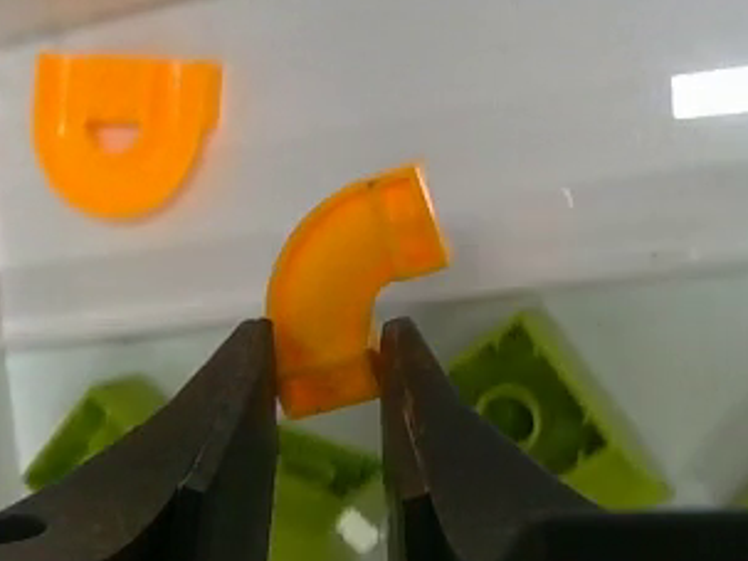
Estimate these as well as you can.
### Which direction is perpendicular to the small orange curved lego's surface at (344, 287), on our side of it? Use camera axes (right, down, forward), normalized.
[-0.12, 0.05, -0.99]

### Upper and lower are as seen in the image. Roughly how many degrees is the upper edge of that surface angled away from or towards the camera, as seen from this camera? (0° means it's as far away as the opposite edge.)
Towards the camera by 4 degrees.

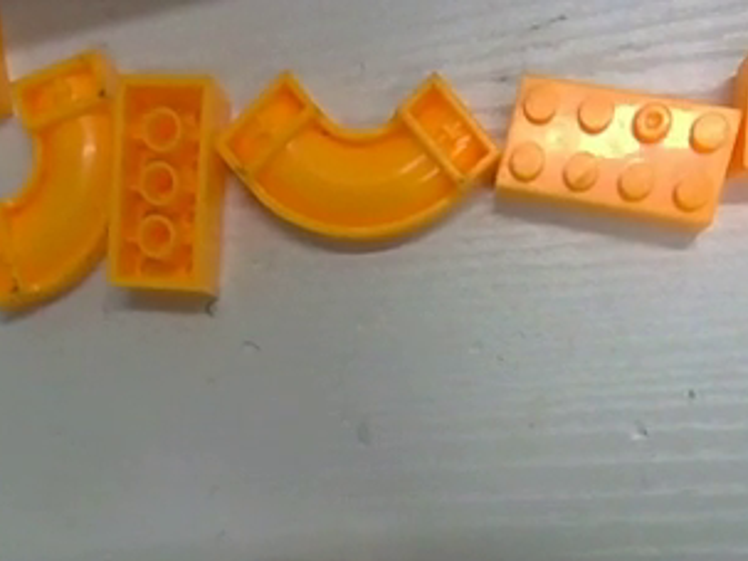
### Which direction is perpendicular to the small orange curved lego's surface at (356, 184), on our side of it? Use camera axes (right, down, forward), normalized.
[-0.11, -0.06, -0.99]

